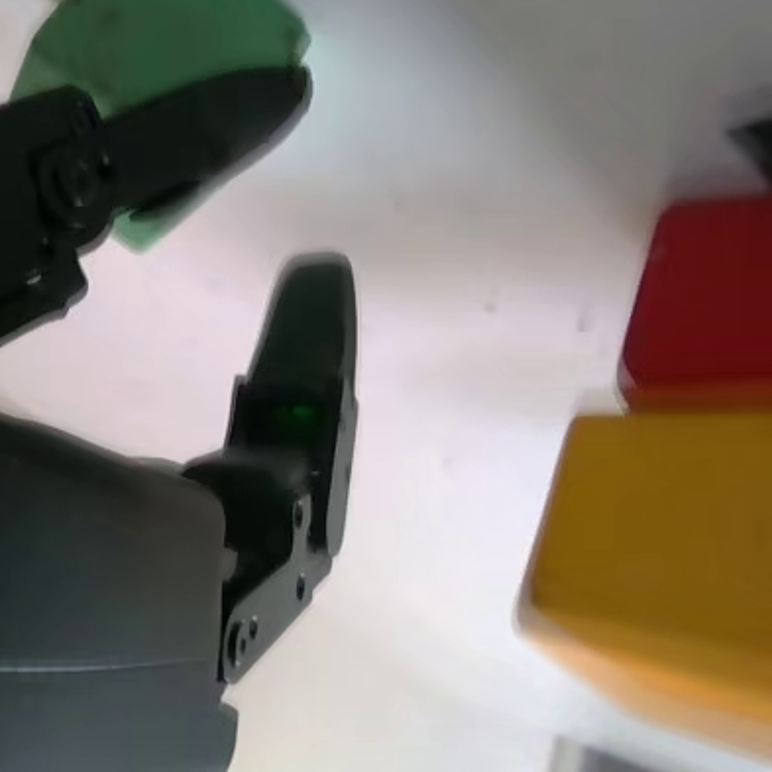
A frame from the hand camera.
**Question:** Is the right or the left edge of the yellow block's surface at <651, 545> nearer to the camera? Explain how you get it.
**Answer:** Normal (right, down, forward): x=-0.58, y=-0.52, z=-0.63
Result: right

